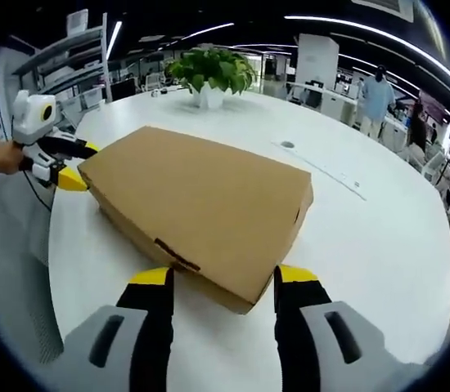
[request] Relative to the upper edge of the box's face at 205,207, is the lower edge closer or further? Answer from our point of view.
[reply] Closer.
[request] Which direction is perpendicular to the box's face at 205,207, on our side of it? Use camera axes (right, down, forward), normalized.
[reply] x=-0.01, y=-0.72, z=-0.70
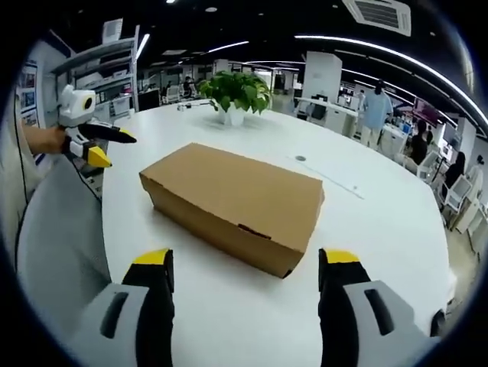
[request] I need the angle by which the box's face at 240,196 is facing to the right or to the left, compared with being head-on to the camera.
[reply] Right by 2 degrees.
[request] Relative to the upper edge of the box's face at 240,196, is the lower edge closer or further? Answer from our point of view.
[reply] Closer.
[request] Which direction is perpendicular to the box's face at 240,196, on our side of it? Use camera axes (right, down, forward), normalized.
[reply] x=0.03, y=-0.80, z=-0.60
